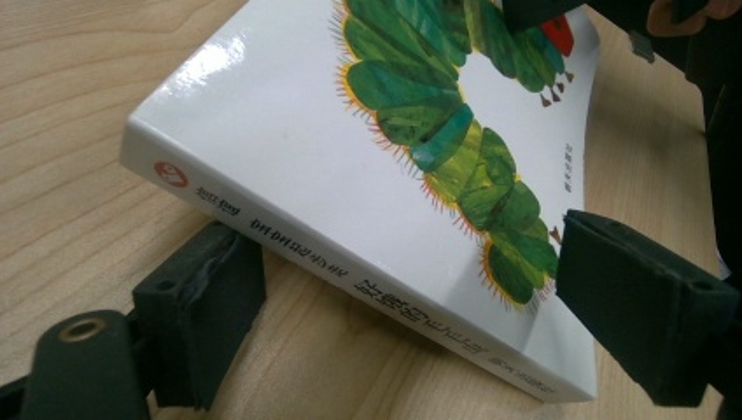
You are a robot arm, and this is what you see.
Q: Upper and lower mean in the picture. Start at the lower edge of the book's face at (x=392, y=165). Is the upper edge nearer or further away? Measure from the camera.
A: Further away.
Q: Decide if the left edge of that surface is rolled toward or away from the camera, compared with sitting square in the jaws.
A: Toward the camera.
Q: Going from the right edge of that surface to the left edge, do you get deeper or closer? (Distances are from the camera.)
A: Closer.
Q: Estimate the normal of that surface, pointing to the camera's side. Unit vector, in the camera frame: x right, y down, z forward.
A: x=0.49, y=-0.33, z=-0.81
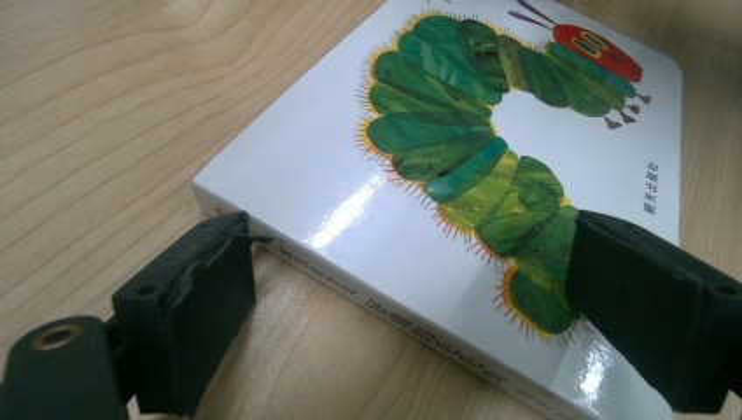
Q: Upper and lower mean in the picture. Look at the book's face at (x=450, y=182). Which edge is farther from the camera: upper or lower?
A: The upper edge.
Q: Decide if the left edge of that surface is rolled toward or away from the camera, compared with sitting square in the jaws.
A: Toward the camera.
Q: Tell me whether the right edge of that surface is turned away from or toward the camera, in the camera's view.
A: Away from the camera.
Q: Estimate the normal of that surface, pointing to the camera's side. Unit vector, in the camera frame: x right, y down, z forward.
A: x=0.20, y=-0.49, z=-0.85
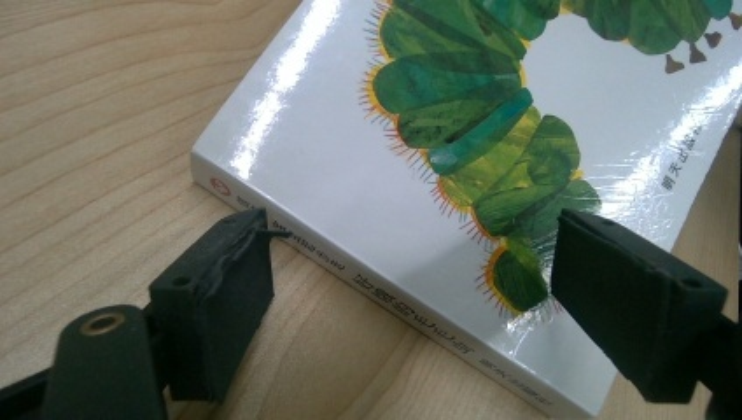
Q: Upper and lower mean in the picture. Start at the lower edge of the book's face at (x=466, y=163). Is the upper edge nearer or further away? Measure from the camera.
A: Further away.
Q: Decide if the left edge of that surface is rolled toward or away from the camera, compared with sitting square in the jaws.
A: Toward the camera.
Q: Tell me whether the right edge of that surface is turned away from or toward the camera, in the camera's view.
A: Away from the camera.
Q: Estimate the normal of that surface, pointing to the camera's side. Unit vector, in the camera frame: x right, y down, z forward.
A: x=0.16, y=-0.21, z=-0.96
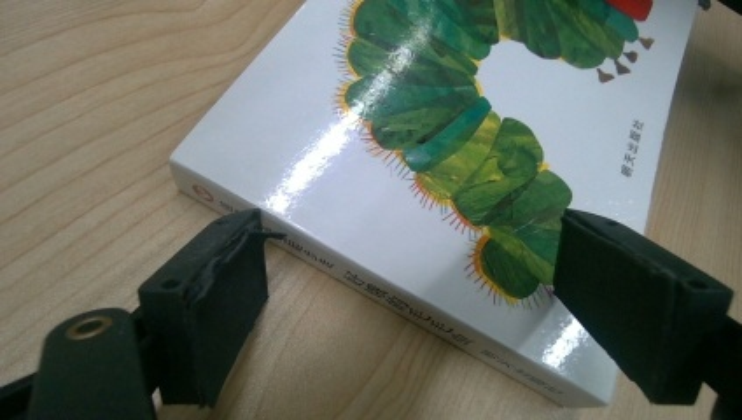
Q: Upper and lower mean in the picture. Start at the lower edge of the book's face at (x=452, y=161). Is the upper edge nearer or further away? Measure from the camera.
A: Further away.
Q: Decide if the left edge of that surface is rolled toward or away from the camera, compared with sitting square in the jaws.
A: Toward the camera.
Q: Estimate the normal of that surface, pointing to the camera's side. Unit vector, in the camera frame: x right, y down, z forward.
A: x=0.22, y=-0.35, z=-0.91
